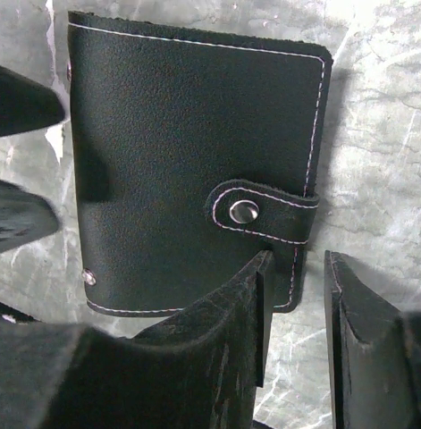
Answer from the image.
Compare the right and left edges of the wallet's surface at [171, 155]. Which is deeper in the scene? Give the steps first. Normal (right, down, forward): x=-0.09, y=0.45, z=-0.89
Result: left
